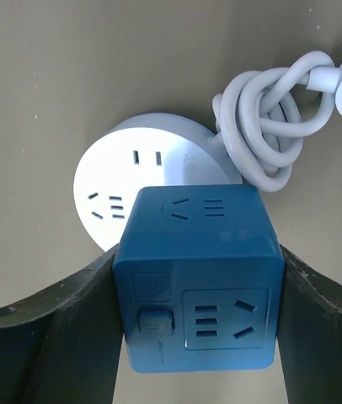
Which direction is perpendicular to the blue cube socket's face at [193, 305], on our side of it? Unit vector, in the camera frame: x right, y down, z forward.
[-0.08, 0.36, -0.93]
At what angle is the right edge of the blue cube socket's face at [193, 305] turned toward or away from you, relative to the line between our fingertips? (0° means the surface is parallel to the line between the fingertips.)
1° away.
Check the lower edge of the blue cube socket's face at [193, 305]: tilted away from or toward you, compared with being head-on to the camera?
Away.
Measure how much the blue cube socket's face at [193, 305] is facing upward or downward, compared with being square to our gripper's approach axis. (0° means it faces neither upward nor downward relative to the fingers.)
29° up.
